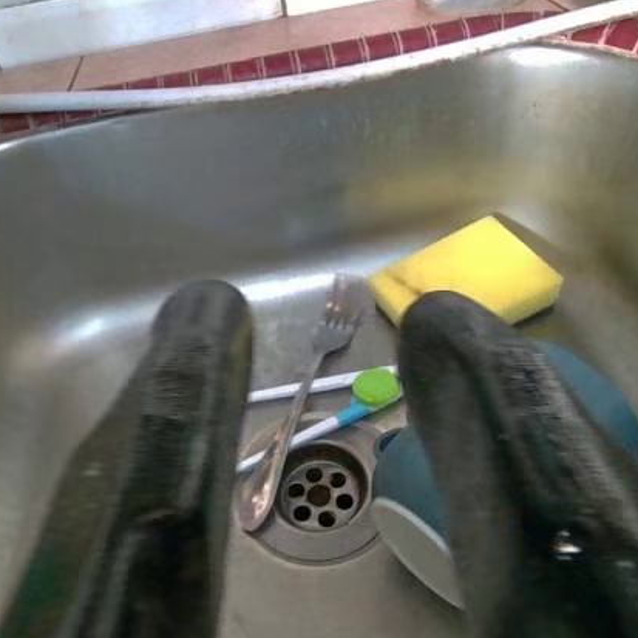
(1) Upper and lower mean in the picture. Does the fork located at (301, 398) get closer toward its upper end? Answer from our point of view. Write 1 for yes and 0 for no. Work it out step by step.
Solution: Ends: upper (359, 277); lower (240, 528)
Axis, lower to upper (right, down, forward): x=0.36, y=-0.71, z=0.60
Result: 0
